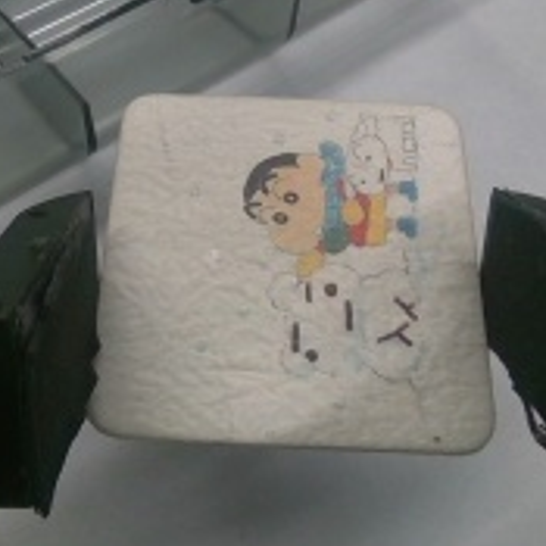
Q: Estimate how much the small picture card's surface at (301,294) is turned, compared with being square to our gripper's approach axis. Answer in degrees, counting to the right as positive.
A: 0
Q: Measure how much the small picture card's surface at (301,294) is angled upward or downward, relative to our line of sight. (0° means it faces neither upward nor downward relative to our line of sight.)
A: 18° upward
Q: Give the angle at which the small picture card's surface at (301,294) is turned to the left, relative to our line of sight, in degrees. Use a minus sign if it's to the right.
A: -6
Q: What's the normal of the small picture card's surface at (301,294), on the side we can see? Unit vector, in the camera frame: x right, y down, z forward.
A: [0.07, -0.34, -0.94]
